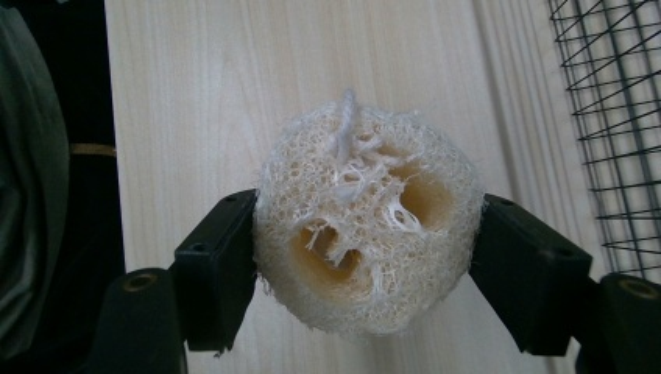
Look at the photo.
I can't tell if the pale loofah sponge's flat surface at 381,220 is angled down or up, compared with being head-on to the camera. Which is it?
Down
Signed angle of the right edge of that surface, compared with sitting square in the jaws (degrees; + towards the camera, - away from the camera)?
0
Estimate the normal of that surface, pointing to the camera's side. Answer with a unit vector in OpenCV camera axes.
x=0.01, y=0.12, z=-0.99
